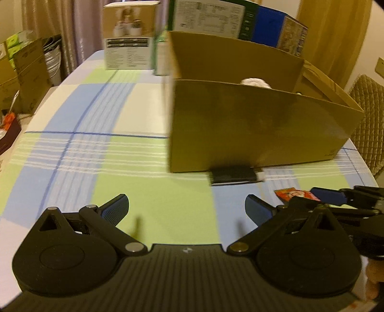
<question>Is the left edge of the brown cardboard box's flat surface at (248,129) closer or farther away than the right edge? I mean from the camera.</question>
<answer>closer</answer>
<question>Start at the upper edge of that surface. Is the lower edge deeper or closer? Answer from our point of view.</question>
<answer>deeper</answer>
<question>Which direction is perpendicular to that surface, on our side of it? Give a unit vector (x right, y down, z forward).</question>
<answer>x=0.14, y=0.78, z=-0.61</answer>
